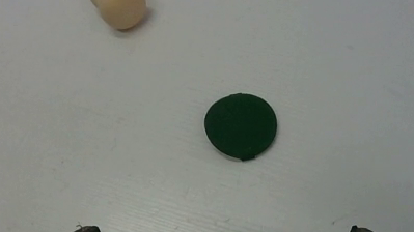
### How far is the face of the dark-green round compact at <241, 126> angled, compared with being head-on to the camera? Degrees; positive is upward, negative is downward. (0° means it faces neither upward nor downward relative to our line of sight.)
26

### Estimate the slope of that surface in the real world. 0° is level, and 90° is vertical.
2°

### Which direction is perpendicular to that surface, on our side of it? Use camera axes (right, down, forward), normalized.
[-0.10, -0.46, -0.88]

